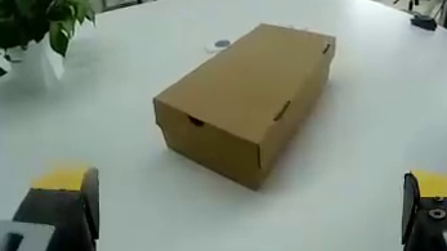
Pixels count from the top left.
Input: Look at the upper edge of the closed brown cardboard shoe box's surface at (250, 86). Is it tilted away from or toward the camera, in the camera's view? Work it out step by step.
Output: Normal (right, down, forward): (-0.09, -0.74, -0.67)
Result: Away from the camera.
